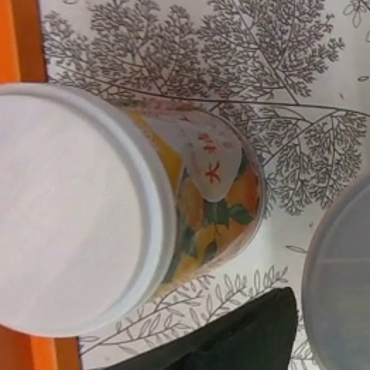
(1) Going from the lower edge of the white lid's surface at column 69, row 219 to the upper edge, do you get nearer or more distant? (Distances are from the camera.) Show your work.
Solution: Normal (right, down, forward): [-0.48, 0.11, -0.87]
Result: Nearer
